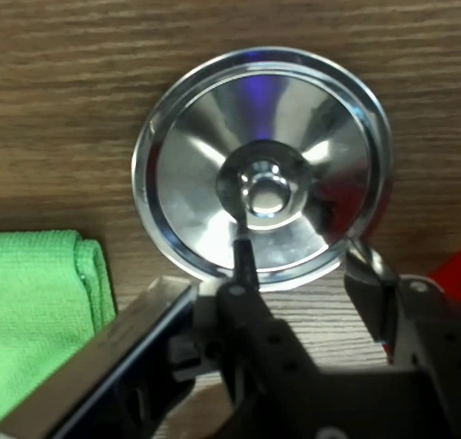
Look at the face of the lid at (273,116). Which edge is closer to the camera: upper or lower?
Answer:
upper
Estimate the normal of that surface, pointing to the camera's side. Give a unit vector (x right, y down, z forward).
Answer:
(0.01, 0.44, -0.90)
